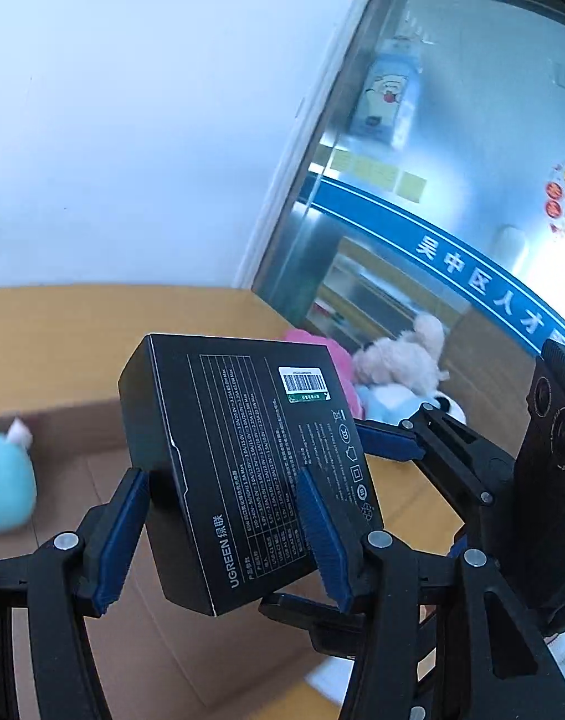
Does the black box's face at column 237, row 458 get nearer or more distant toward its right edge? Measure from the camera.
more distant
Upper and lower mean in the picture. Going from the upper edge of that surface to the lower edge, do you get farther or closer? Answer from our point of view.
closer
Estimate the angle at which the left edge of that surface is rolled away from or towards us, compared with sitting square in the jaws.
28 degrees towards
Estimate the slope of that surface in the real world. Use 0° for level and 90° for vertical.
29 degrees
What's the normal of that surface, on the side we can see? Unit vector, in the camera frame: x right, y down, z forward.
x=0.61, y=-0.40, z=-0.68
